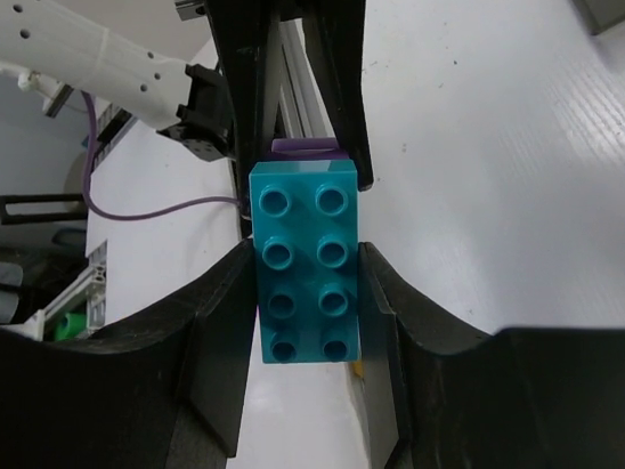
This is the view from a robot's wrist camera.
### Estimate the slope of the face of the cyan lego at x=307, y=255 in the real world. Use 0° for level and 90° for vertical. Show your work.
Normal (right, down, forward): (-0.02, 0.28, -0.96)
Up: (-0.69, -0.19, -0.70)
Result: 51°

